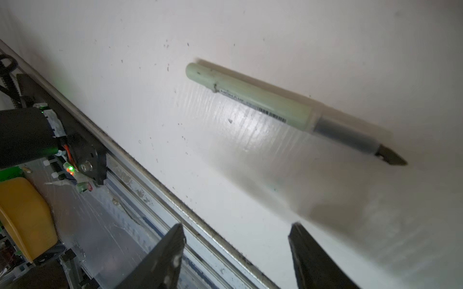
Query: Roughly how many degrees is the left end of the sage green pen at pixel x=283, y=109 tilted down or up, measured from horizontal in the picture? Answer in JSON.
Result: {"direction": "up", "degrees": 24}
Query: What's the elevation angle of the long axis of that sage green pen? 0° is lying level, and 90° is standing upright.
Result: 1°
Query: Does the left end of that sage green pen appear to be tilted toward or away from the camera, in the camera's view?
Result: away
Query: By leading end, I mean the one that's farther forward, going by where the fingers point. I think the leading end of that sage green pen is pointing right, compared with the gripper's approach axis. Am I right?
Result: no
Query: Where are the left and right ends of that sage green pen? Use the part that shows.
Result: x=186, y=67 and x=407, y=163
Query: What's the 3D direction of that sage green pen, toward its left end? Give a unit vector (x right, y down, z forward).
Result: x=-0.84, y=-0.44, z=0.30
